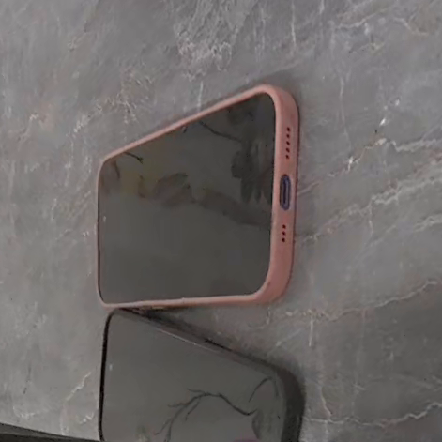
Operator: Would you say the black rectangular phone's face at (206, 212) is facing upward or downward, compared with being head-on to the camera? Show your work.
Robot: Normal (right, down, forward): x=-0.80, y=-0.12, z=-0.58
Result: Upward
